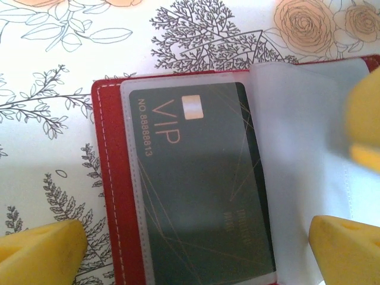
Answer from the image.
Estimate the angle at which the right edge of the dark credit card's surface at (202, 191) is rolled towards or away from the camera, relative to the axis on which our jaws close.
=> away from the camera by 11 degrees
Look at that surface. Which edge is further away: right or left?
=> the right edge
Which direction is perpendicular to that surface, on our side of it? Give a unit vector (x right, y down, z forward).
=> (0.16, -0.17, -0.97)
